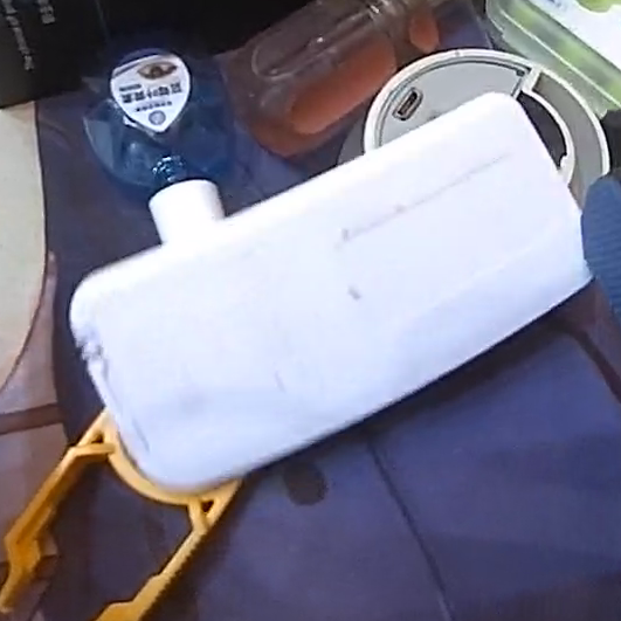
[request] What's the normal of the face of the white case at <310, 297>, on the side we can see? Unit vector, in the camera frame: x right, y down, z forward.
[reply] x=-0.04, y=-0.12, z=-0.99
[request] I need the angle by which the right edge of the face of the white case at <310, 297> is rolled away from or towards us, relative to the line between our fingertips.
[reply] 5 degrees towards us
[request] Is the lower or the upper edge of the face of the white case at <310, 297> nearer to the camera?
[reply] the lower edge
